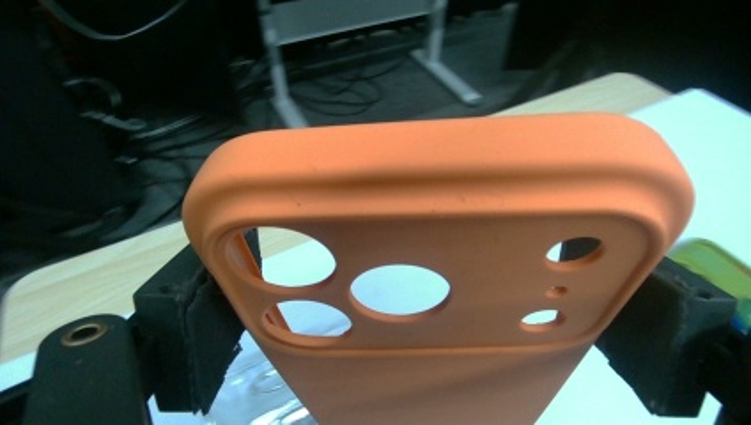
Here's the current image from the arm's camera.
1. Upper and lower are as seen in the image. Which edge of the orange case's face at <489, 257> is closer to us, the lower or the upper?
the upper edge
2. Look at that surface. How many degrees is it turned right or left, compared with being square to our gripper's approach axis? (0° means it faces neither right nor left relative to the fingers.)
2° left
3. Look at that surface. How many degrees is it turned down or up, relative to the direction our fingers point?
26° down
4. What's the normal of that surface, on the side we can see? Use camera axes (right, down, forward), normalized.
x=-0.03, y=0.68, z=-0.73
